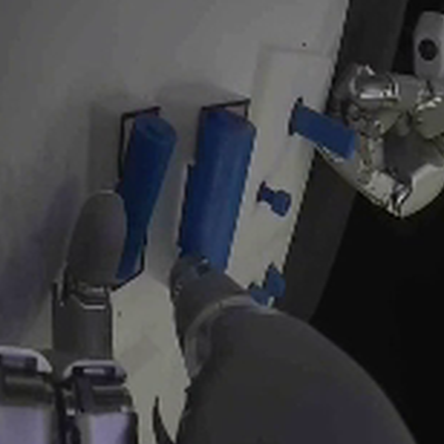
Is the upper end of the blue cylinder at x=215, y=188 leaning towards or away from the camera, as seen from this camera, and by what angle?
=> 22 deg towards
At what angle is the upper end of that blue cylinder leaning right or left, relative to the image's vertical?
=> 13 deg right
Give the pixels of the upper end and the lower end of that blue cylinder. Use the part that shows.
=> x=232, y=113 and x=198, y=262
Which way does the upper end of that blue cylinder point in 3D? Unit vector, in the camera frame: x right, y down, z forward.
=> [0.28, -0.87, -0.41]
